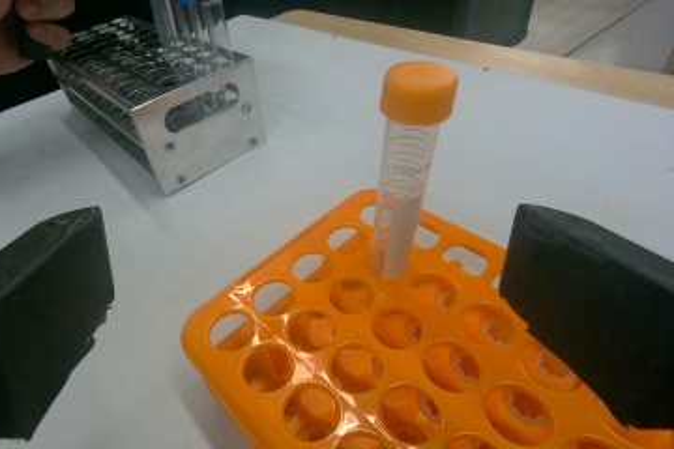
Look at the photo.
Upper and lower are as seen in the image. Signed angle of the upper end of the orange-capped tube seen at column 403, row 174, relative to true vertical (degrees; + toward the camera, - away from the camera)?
0

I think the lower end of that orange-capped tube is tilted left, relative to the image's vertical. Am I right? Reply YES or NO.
YES

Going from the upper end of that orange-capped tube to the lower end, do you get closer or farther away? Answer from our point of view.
Farther away

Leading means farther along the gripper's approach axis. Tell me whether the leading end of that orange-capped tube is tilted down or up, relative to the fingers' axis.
Down

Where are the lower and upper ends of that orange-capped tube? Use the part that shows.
column 385, row 278 and column 422, row 63

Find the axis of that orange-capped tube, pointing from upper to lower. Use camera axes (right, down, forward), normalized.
x=-0.02, y=0.71, z=0.70

